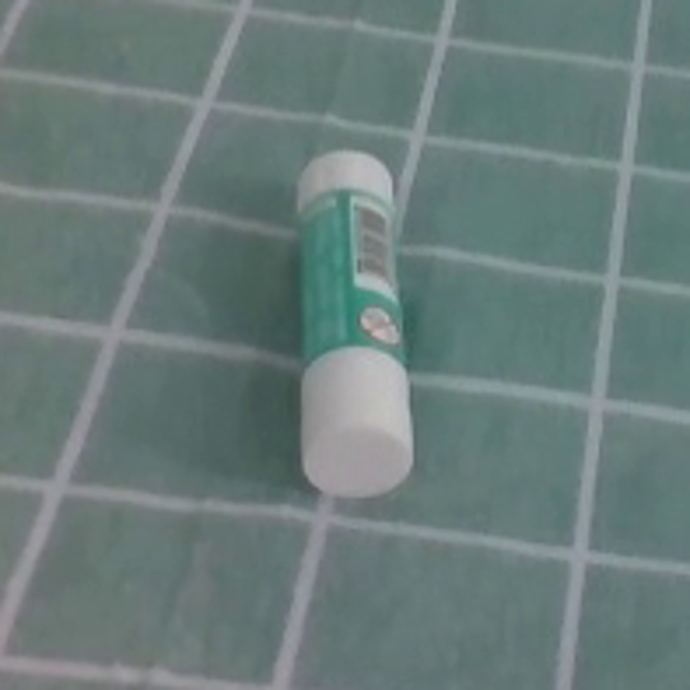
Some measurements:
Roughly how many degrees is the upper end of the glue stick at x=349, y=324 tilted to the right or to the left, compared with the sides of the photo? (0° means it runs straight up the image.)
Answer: to the left by 3°
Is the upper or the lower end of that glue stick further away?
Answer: the upper end
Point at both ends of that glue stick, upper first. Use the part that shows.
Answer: x=340, y=152 and x=356, y=496
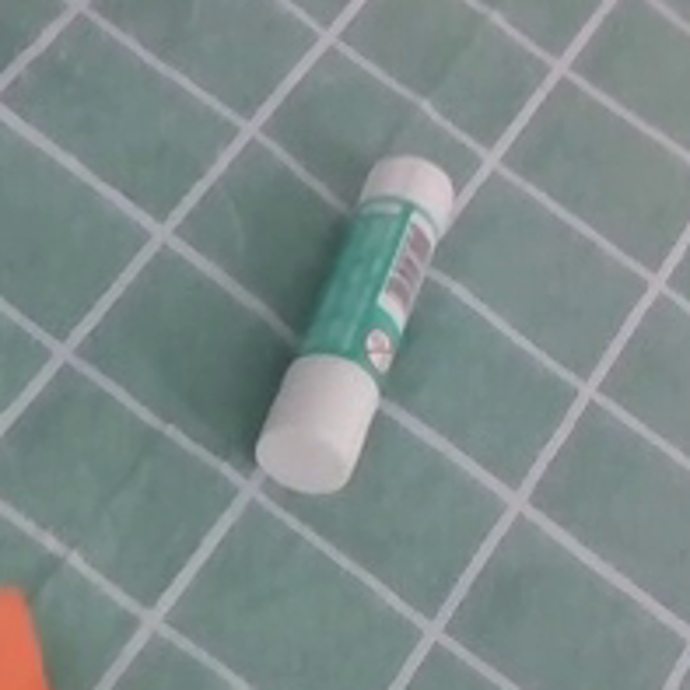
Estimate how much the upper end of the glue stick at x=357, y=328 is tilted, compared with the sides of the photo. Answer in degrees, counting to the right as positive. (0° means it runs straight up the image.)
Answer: 21
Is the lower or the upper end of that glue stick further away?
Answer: the upper end
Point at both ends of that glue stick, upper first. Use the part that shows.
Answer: x=422, y=159 and x=294, y=490
